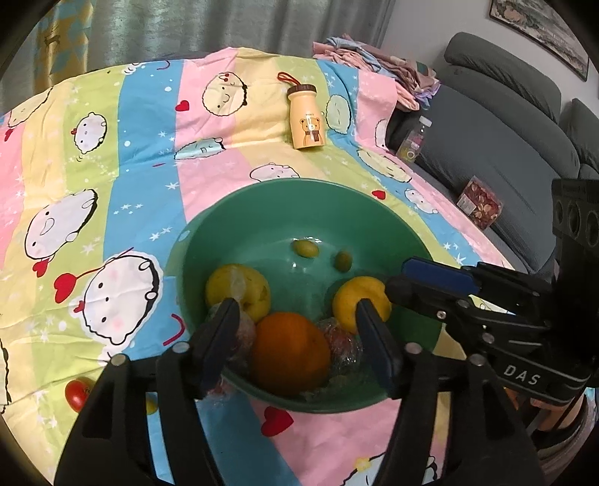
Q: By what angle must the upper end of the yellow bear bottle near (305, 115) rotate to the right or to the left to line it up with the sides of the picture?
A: turn it to the right by 6°
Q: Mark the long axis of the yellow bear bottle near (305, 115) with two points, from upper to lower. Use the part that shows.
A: (301, 82) and (308, 149)
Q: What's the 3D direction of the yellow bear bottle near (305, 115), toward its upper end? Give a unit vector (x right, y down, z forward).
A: (-0.09, -0.97, -0.23)
